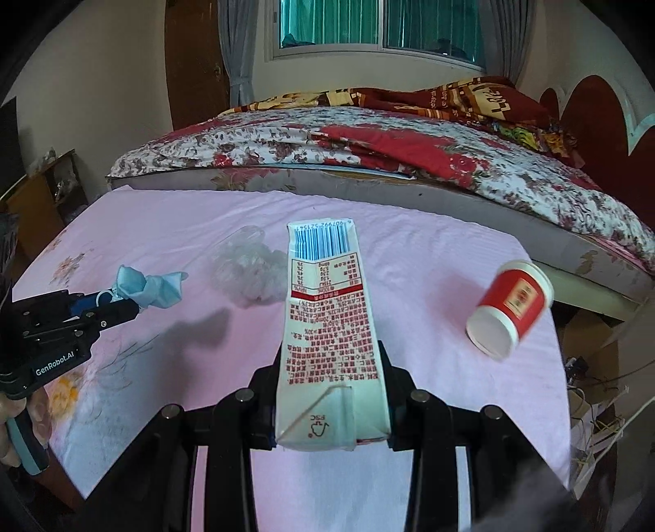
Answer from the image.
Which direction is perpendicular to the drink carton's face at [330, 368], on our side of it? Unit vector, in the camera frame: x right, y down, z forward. x=-0.06, y=-0.71, z=-0.70
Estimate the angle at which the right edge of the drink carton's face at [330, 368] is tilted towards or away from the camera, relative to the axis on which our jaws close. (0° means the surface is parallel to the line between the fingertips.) Towards the camera by 3 degrees.
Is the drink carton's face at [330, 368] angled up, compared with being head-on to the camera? Yep.
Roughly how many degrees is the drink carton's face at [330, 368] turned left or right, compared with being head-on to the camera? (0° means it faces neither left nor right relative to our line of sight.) Left by 3 degrees.
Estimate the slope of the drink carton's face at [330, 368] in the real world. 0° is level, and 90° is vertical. 3 degrees.
